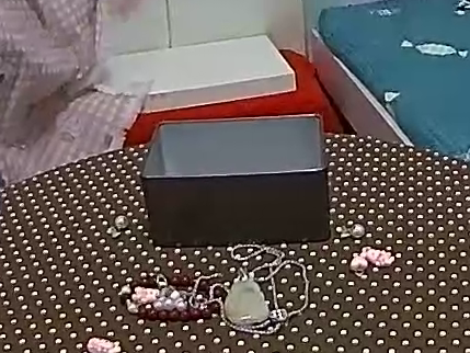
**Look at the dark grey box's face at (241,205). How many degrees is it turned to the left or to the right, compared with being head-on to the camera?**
left by 3°

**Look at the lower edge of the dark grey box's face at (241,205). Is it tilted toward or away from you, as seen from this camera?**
away

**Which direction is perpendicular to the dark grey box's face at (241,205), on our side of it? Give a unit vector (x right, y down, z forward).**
[-0.06, 0.52, -0.85]

